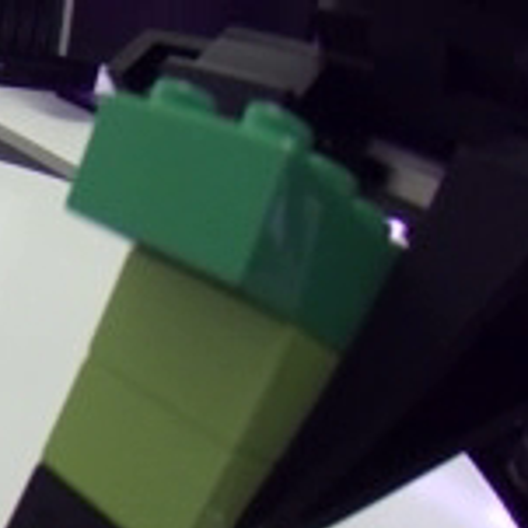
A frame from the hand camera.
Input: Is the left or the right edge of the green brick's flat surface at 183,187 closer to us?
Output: The right edge
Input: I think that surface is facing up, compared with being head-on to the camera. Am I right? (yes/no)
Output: Yes
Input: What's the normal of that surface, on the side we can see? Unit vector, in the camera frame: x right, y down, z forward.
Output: x=-0.44, y=-0.23, z=-0.87
